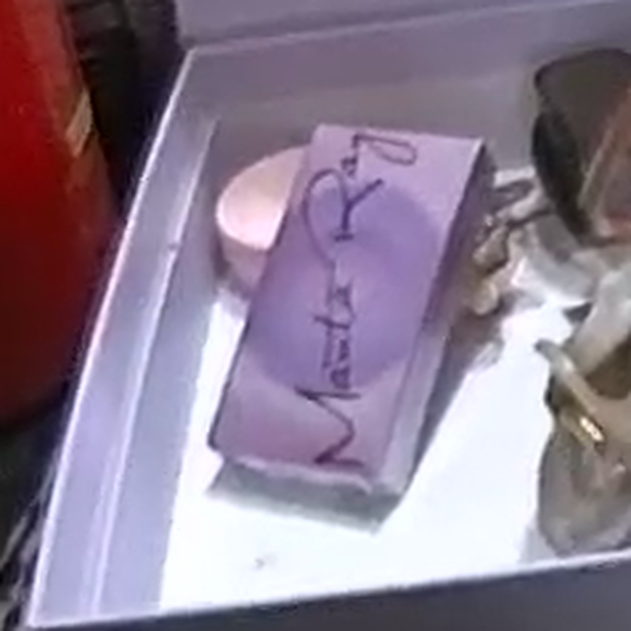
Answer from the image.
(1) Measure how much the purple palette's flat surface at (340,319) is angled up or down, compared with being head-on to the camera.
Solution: 25 deg up.
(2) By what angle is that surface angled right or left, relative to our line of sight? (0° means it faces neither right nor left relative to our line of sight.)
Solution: 27 deg left.
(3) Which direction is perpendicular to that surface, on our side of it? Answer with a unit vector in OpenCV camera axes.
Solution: x=-0.43, y=-0.38, z=-0.82
